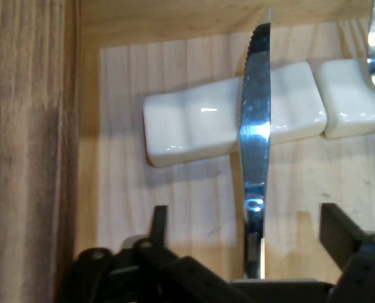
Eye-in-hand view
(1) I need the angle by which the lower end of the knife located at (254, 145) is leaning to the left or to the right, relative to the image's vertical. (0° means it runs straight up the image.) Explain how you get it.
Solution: Ends: lower (253, 278); upper (258, 9)
Result: left by 1°
